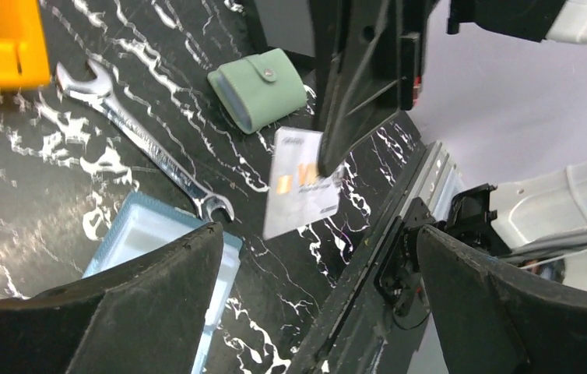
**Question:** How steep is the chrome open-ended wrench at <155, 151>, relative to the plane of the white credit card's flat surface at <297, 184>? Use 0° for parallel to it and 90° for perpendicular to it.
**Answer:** 36 deg

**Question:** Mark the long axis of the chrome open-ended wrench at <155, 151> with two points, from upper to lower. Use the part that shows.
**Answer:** <63, 59> and <228, 224>

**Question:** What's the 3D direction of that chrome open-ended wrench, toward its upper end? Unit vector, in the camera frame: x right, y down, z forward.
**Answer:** (-0.65, -0.73, -0.21)

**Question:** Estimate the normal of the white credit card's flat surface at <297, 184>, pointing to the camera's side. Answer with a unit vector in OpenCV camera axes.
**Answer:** (0.83, 0.21, -0.51)

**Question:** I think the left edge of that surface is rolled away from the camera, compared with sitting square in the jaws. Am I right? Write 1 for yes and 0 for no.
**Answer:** 0

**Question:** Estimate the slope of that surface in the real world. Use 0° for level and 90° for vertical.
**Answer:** 35 deg

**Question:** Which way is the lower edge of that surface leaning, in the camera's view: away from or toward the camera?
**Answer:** Away

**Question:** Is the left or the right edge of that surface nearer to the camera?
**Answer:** Left

